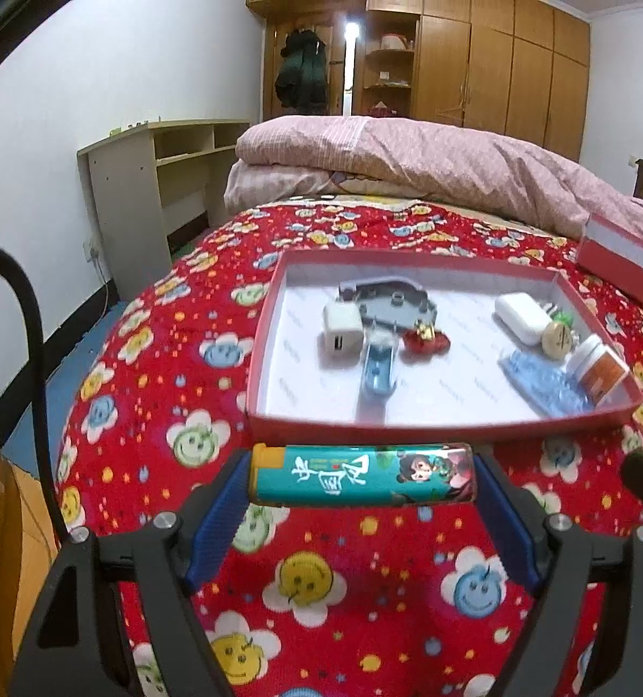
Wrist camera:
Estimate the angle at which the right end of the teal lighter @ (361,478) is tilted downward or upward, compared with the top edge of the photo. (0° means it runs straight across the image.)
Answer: 1° up.
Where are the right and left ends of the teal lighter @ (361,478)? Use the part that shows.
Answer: (474,472) and (248,475)
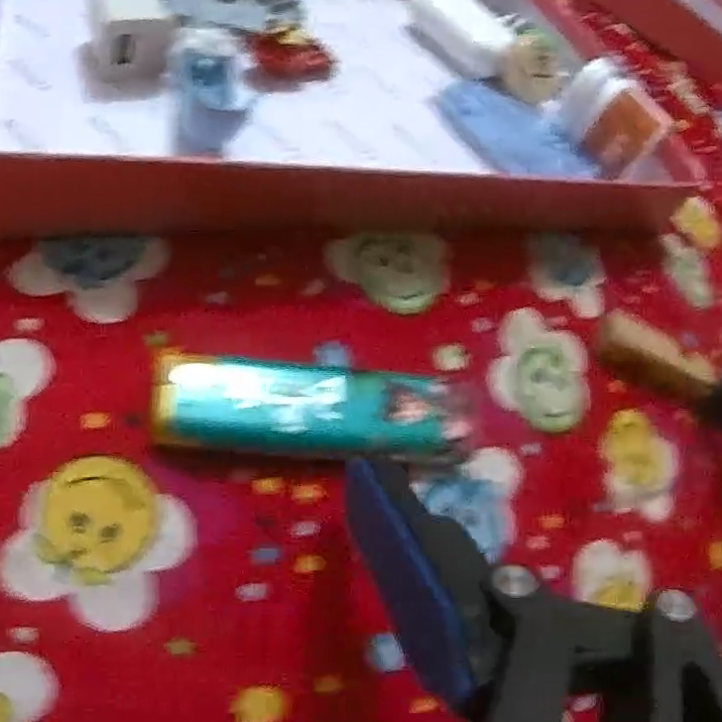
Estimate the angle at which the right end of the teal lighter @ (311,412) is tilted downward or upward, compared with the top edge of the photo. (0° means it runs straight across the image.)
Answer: 4° down.
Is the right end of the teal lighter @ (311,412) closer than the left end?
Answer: No.
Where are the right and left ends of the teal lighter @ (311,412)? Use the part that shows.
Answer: (471,421) and (150,397)
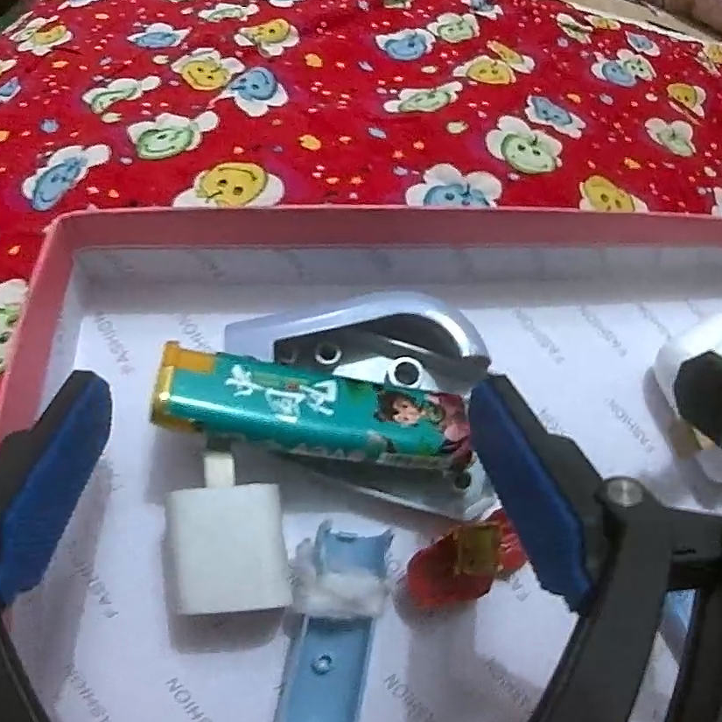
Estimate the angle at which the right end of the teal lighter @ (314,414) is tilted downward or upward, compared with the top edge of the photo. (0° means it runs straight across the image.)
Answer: 12° down.
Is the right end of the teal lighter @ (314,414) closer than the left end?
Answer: No.
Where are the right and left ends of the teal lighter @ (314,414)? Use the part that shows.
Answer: (472,442) and (157,375)
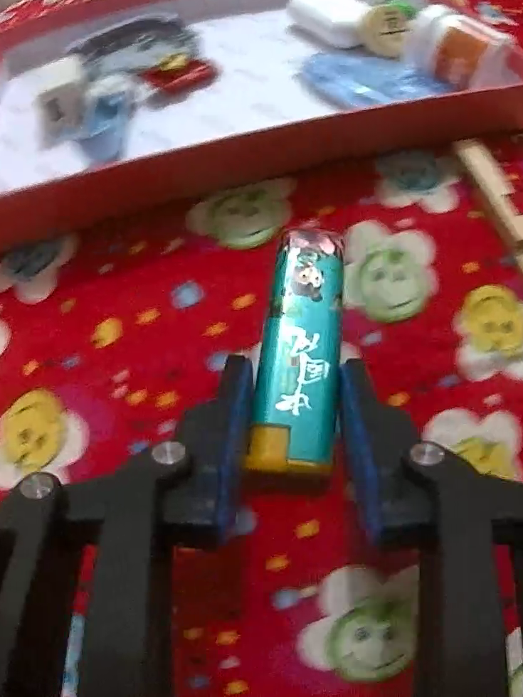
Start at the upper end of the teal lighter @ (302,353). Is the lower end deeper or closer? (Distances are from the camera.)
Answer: Closer.
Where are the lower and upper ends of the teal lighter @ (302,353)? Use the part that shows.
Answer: (288,475) and (314,229)
